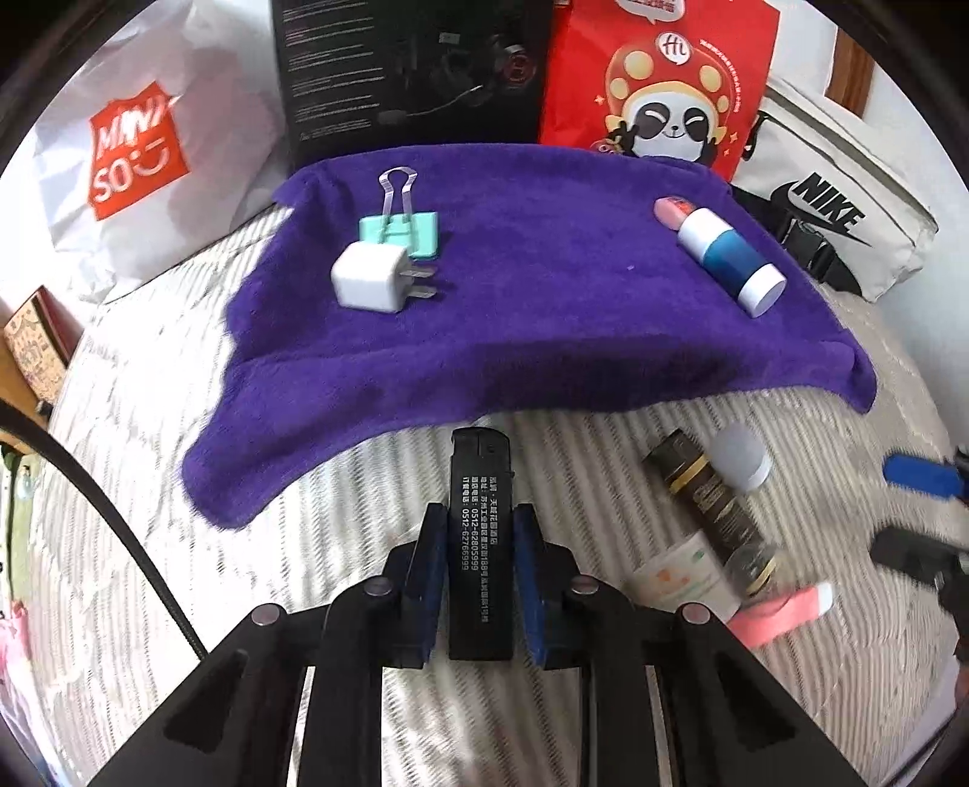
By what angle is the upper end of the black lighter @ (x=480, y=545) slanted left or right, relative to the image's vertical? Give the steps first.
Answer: Ends: upper (x=480, y=427); lower (x=481, y=661)
Result: 0°
